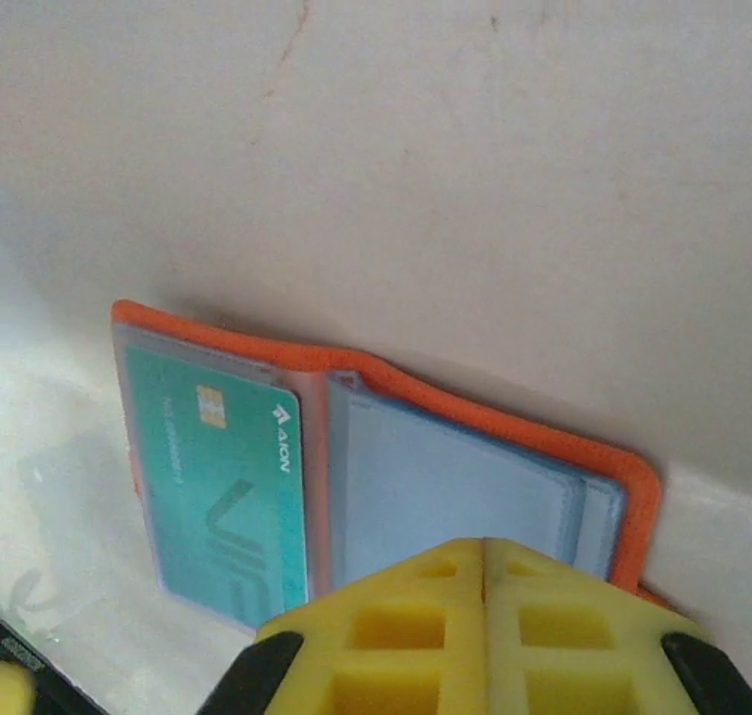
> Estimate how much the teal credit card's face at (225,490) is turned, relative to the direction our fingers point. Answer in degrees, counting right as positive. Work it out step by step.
Normal (right, down, forward): x=-0.55, y=0.33, z=-0.77
Fingers: x=0.16, y=-0.45, z=0.88
Result: -24
